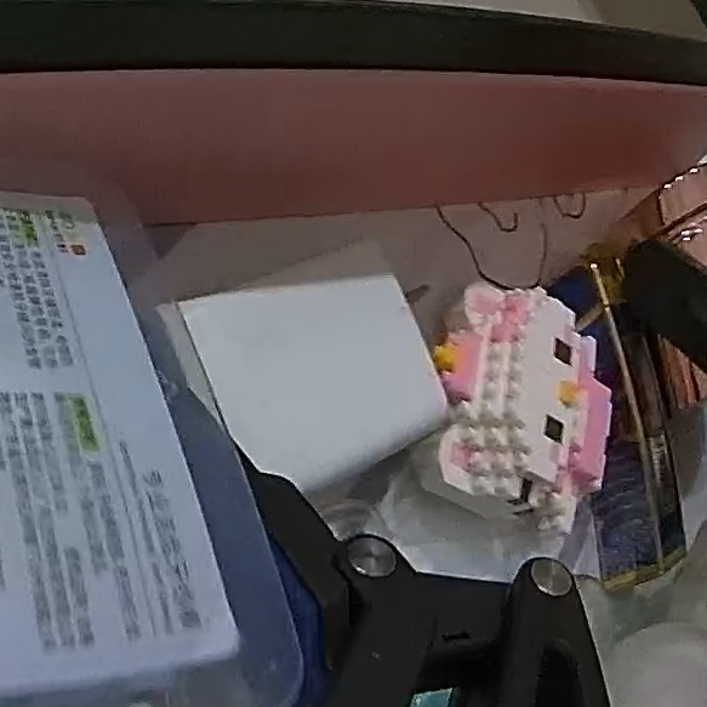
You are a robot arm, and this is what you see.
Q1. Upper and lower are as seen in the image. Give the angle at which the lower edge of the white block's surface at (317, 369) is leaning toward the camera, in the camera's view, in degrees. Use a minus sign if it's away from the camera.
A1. 19

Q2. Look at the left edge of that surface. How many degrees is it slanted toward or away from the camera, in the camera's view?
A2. 30° toward

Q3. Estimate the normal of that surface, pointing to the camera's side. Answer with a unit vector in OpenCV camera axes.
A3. [0.51, -0.31, -0.80]

